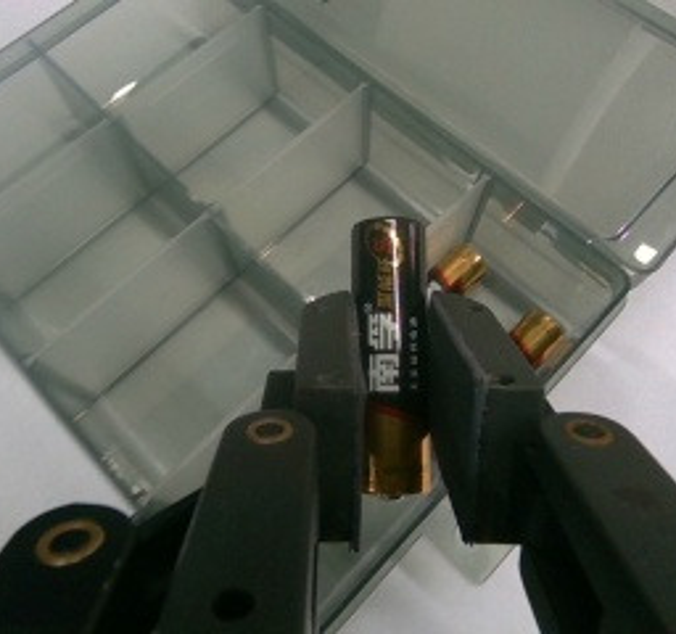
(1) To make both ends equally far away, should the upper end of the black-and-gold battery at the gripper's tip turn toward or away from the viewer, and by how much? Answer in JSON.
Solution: {"turn": "toward", "degrees": 1}
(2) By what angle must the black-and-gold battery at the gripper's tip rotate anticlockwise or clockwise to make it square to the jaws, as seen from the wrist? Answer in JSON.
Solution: {"turn": "clockwise", "degrees": 2}
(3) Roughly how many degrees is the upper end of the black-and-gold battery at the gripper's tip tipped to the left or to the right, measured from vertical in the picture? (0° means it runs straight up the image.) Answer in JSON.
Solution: {"direction": "left", "degrees": 2}
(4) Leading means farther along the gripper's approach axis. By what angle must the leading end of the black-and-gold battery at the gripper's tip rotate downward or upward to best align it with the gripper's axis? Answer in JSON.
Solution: {"turn": "down", "degrees": 67}
